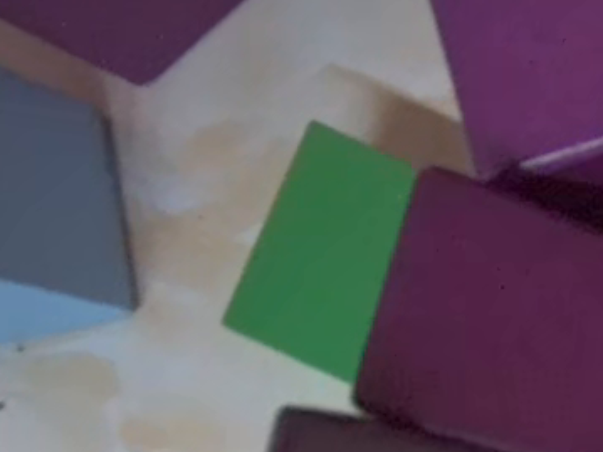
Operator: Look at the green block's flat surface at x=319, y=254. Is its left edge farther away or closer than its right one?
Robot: Farther away.
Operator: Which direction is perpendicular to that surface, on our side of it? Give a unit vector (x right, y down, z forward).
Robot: (-0.56, -0.23, -0.80)
